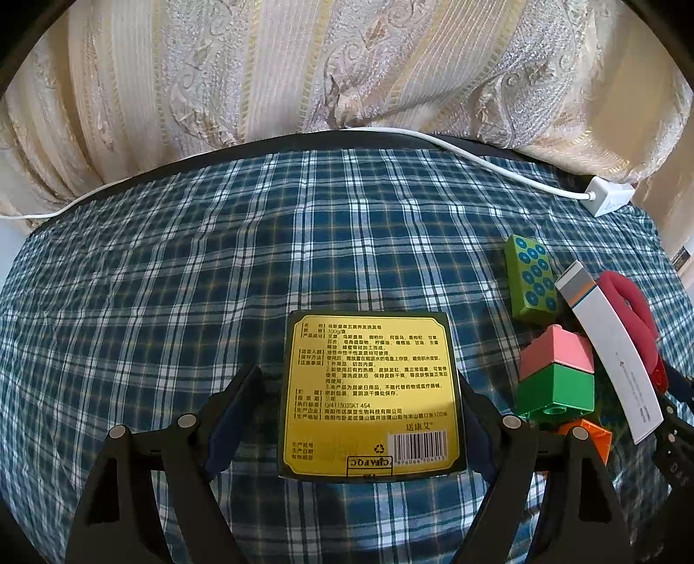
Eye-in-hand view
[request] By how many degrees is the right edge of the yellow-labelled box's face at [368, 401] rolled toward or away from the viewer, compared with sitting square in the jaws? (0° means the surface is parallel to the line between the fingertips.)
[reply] Away by 1 degree.
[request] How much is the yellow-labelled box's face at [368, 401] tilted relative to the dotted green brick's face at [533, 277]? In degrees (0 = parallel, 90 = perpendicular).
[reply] 4 degrees.
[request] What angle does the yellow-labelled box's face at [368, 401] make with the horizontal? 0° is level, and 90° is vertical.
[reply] 3 degrees.
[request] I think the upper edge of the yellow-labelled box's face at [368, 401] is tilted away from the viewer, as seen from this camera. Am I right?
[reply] Yes.
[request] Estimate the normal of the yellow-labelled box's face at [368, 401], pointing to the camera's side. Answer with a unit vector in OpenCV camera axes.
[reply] (0.03, -0.62, -0.79)
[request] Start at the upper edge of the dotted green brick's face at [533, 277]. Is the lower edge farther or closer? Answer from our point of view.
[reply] Closer.
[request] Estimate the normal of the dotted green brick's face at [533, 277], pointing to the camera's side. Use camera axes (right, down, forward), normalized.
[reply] (0.00, -0.57, -0.82)
